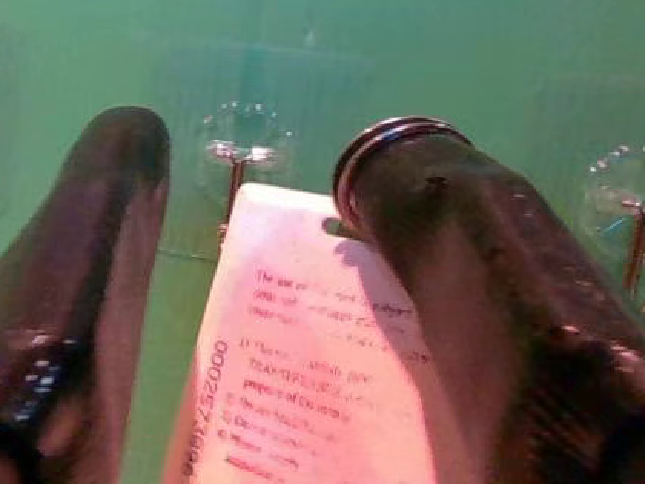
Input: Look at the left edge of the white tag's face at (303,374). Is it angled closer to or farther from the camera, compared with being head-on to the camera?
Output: Farther from the camera
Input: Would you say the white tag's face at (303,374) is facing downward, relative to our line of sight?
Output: No
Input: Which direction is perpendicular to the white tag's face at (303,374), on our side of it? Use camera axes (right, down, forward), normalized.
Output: x=-0.38, y=-0.35, z=-0.86
